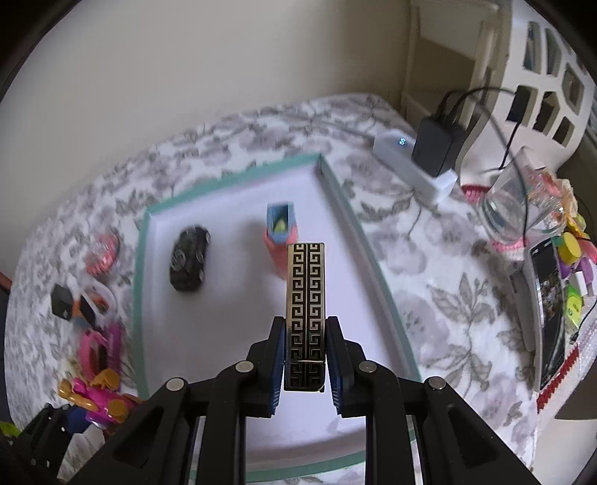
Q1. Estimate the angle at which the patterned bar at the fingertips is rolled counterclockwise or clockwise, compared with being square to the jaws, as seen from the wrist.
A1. clockwise by 2°

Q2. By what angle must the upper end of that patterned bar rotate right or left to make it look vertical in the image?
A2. turn it left by 1°

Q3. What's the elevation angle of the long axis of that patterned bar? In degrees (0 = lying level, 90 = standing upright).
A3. 9°

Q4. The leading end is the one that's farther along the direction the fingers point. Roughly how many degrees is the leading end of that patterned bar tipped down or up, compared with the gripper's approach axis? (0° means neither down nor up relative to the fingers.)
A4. up by 59°

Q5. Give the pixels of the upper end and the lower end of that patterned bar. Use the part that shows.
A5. (307, 242) and (303, 391)

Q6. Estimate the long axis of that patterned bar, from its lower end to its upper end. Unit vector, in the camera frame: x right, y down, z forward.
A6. x=0.03, y=-0.93, z=0.37

